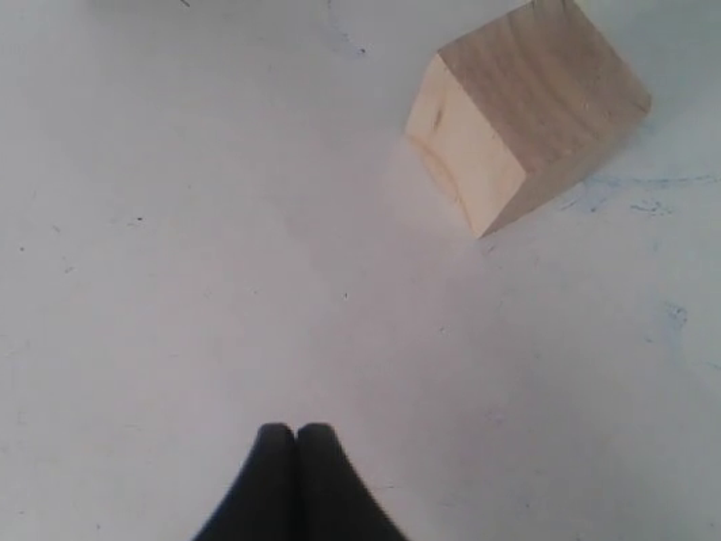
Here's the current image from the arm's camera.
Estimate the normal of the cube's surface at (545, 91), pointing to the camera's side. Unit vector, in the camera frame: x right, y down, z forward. (0.11, -0.32, -0.94)
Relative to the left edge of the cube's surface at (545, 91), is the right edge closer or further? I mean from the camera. Further.
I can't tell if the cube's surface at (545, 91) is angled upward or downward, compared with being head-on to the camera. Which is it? Up.
